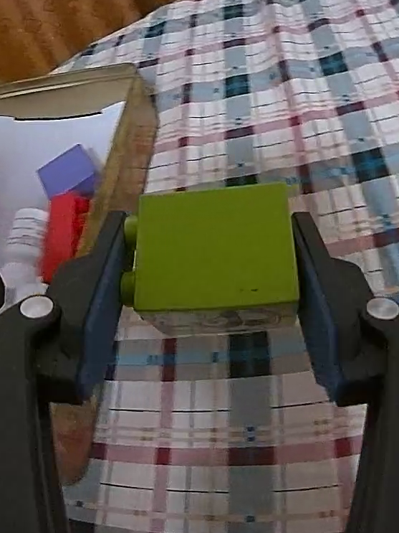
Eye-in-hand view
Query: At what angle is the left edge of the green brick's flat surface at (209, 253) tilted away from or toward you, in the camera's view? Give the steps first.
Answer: Normal (right, down, forward): [-0.16, -0.33, -0.93]
Result: 9° away.
